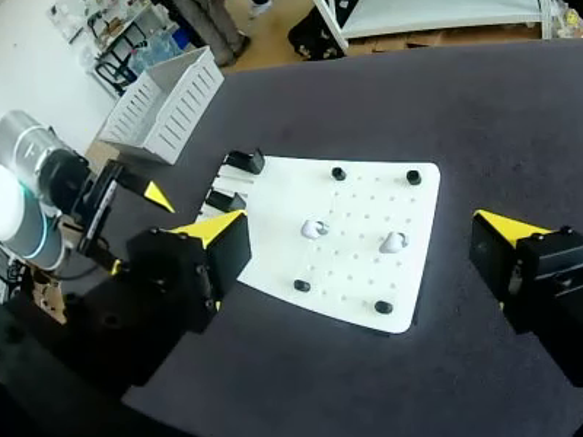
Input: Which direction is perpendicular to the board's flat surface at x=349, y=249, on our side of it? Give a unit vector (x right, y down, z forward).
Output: x=-0.54, y=-0.37, z=-0.76
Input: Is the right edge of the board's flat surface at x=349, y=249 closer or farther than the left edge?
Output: closer
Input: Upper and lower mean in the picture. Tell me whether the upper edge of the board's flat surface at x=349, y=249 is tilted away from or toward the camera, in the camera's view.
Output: away
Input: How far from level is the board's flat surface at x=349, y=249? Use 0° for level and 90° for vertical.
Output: 0 degrees
